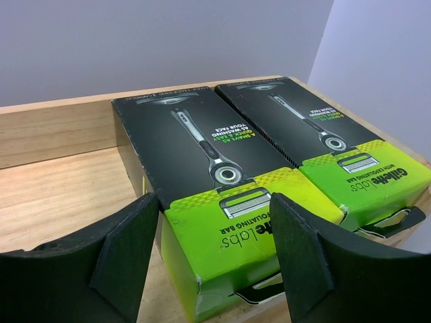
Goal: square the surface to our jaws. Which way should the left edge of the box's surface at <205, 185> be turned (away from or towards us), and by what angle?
turn it 5° away from us
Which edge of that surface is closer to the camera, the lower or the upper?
lower
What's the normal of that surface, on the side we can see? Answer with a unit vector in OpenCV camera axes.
x=0.10, y=-0.77, z=-0.63
